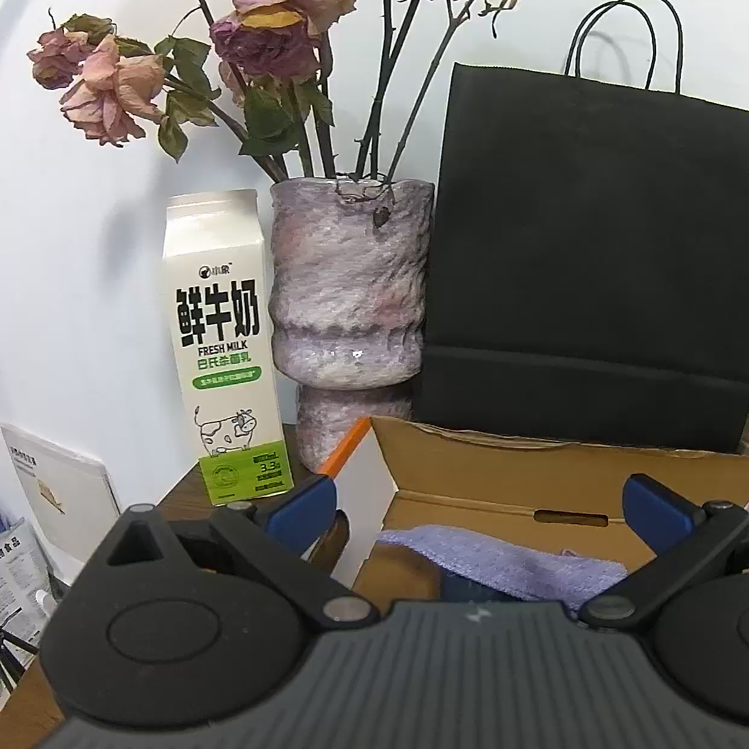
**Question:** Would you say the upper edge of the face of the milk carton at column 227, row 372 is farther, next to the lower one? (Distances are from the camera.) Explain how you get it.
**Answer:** Normal (right, down, forward): (0.34, 0.34, -0.88)
Result: No

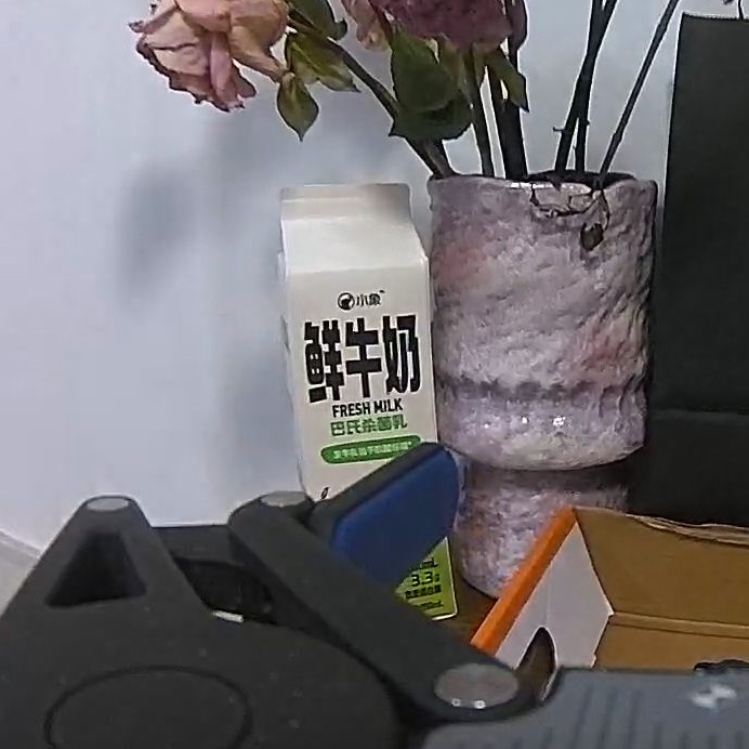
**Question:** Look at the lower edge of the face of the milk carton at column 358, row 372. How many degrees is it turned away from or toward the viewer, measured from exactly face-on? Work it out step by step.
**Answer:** Normal (right, down, forward): (0.16, 0.25, -0.96)
Result: 14 deg away from the viewer

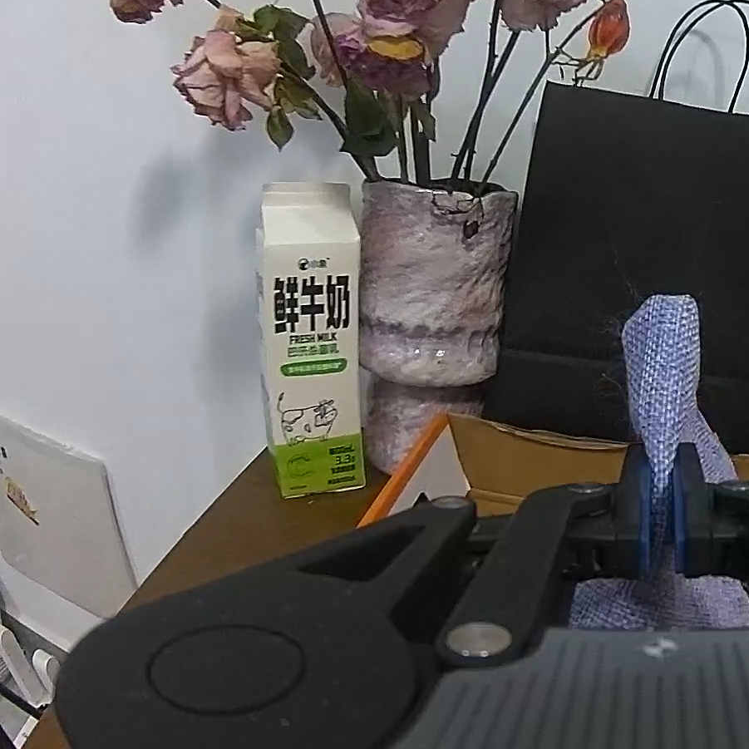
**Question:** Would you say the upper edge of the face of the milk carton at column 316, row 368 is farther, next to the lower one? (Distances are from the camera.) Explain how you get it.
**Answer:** Normal (right, down, forward): (0.27, 0.34, -0.90)
Result: No

